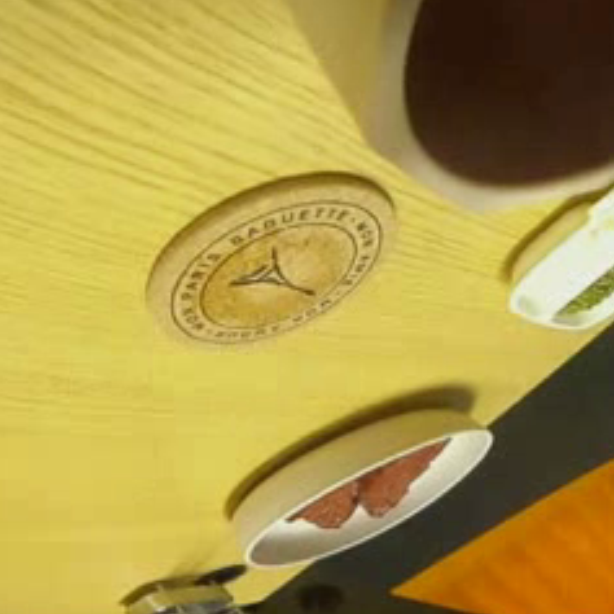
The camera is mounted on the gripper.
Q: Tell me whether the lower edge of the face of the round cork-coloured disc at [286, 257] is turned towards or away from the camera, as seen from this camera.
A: away
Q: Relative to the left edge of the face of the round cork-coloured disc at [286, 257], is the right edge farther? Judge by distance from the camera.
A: yes
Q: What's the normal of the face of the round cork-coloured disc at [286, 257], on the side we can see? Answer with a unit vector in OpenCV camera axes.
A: [0.47, 0.75, -0.46]
